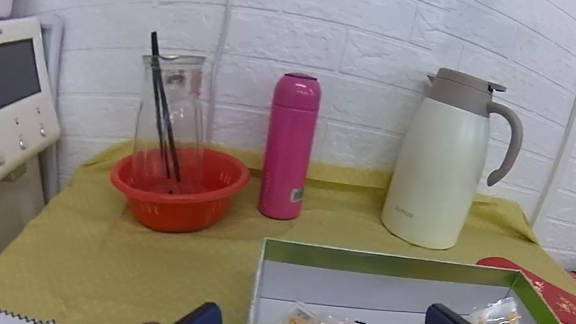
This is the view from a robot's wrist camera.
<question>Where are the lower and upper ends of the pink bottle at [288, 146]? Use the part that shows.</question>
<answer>[279, 219] and [299, 73]</answer>
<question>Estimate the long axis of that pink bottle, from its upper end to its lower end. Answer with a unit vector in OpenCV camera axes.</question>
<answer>[-0.12, 0.95, 0.28]</answer>
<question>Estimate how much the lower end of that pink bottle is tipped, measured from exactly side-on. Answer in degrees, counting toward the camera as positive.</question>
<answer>-14</answer>
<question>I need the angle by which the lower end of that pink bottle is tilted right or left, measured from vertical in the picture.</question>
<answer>Left by 8 degrees</answer>
